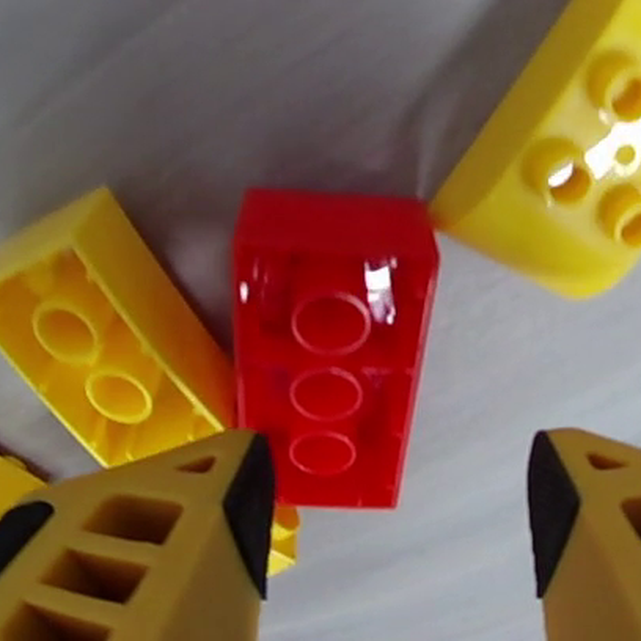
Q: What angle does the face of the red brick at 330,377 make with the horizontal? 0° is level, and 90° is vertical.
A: 2 deg
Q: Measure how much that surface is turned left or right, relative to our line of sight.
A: 0 deg
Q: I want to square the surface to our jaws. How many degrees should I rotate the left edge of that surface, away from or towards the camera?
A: turn it 3 deg away from the camera
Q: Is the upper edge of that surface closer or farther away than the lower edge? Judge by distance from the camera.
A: closer
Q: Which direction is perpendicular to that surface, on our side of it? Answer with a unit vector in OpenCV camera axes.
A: x=-0.02, y=0.57, z=-0.82
